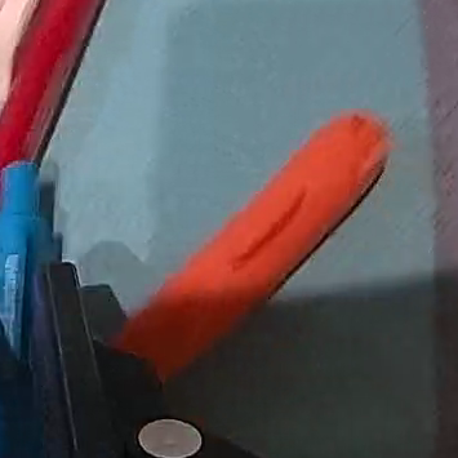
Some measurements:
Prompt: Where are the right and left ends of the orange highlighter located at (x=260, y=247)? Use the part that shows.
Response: (x=381, y=120) and (x=133, y=367)

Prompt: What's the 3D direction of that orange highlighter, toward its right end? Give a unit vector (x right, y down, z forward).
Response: x=0.71, y=-0.68, z=0.18

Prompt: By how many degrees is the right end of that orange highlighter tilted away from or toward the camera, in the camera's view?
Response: 12 deg away from the camera

